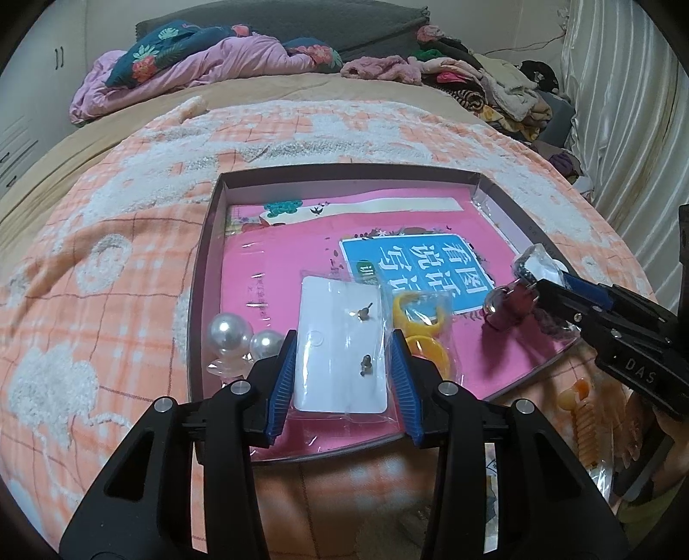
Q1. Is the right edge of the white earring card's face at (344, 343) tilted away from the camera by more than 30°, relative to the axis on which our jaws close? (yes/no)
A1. no

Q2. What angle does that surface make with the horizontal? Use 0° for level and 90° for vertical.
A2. 11°

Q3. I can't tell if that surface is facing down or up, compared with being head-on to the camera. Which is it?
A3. up

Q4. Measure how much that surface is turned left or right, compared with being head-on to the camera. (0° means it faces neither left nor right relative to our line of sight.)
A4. 15° right

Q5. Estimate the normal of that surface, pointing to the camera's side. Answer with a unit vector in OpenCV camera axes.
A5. [0.25, -0.51, -0.83]

